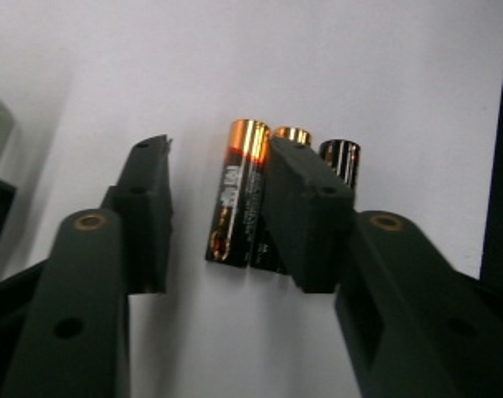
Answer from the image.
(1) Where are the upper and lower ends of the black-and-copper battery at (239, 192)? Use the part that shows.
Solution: (250, 119) and (227, 264)
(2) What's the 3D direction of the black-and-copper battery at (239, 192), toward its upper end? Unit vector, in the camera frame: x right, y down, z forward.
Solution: (0.15, -0.97, 0.19)
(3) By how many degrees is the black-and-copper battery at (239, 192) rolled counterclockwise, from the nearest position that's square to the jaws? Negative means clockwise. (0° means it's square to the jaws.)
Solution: -11
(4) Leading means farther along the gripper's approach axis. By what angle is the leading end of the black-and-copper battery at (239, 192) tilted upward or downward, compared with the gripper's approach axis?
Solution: upward by 63 deg
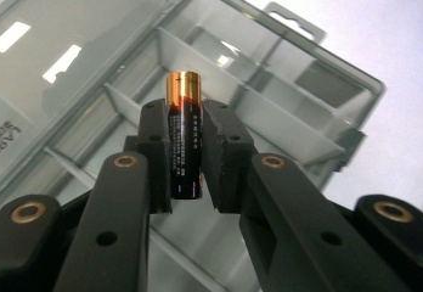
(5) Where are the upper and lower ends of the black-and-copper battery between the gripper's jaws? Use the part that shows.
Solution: (184, 71) and (187, 198)
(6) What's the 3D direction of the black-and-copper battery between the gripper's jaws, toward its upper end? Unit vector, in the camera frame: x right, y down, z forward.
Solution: (-0.03, -1.00, 0.07)
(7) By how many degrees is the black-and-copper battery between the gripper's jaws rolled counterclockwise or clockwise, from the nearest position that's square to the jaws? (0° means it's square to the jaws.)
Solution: counterclockwise by 1 deg
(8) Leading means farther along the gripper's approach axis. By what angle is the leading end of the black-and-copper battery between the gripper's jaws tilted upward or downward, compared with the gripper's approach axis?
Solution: upward by 68 deg
